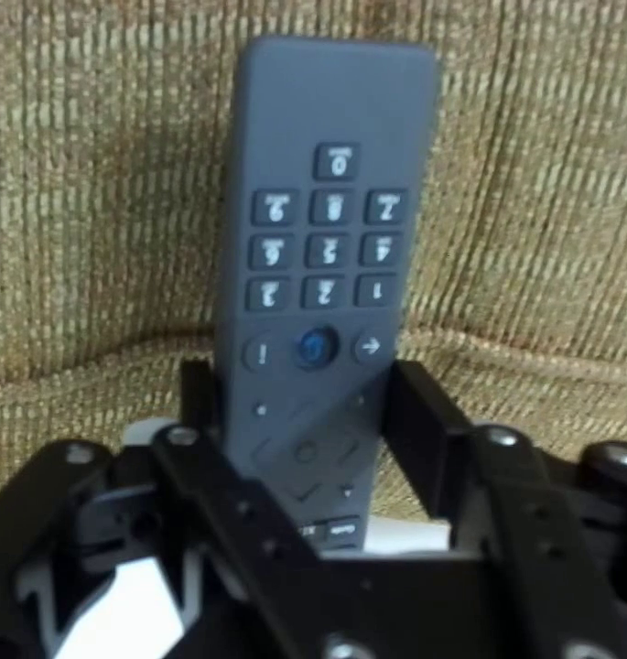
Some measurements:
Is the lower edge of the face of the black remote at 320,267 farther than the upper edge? Yes
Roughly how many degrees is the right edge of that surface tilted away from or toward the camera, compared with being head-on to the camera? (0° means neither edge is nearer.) 24° away
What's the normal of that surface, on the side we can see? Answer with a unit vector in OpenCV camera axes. [0.39, 0.30, -0.87]
